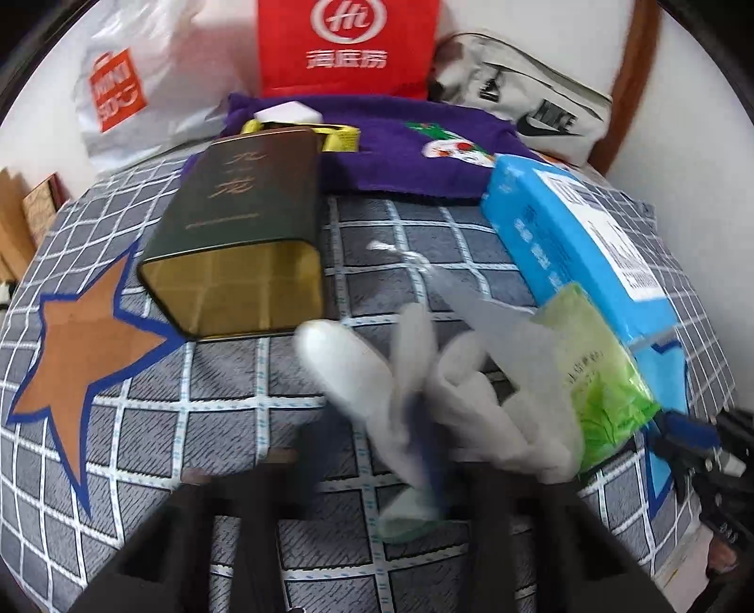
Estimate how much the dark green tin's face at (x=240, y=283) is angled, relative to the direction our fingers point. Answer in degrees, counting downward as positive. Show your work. Normal (right, down, forward): [0.15, 0.82, -0.55]
Fingers: [-0.03, -0.19, 0.98]
Result: 45
